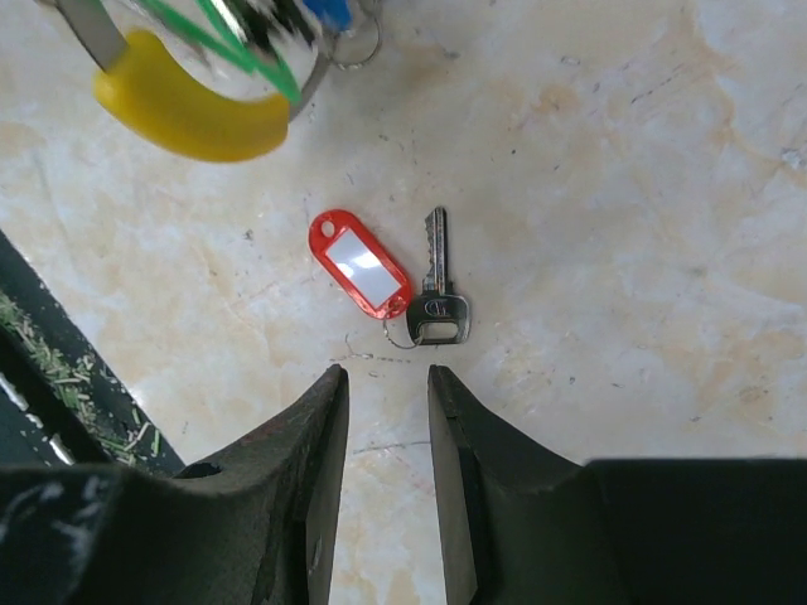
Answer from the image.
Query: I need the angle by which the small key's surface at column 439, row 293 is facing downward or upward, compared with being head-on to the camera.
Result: Down by 6°
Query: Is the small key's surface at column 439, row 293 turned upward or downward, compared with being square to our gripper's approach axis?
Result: Up
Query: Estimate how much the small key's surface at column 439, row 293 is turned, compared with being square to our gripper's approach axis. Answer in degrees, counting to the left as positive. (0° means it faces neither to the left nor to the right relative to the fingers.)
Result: 5
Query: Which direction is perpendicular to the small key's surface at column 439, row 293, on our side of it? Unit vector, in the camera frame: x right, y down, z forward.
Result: x=-0.04, y=0.12, z=-0.99
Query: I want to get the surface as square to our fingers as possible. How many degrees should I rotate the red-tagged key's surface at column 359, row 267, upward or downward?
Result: Turn it down by 40°
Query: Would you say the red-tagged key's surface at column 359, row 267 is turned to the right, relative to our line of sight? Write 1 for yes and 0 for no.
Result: 0
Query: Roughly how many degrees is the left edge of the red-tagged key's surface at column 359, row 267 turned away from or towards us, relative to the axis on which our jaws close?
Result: Away by 5°
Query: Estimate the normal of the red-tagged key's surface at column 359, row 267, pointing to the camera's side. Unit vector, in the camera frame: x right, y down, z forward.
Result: x=-0.07, y=0.16, z=-0.99
